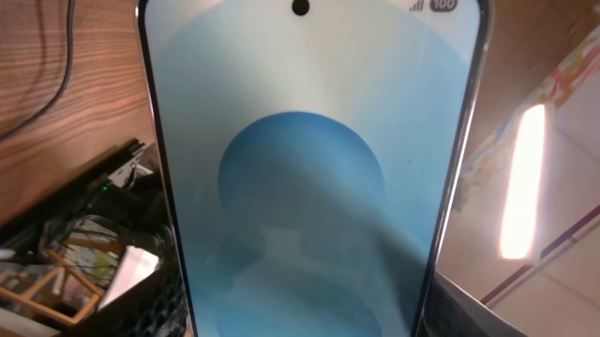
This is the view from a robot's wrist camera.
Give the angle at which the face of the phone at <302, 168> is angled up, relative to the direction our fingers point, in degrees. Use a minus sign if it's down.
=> 4
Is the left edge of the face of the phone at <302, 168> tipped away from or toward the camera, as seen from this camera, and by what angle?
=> 5 degrees away
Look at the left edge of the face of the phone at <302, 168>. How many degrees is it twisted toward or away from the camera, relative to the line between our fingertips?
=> 4 degrees away
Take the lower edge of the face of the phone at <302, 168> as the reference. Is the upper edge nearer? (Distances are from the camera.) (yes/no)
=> Yes
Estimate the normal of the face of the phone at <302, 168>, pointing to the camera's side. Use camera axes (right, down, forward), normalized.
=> [-0.08, 0.37, -0.93]
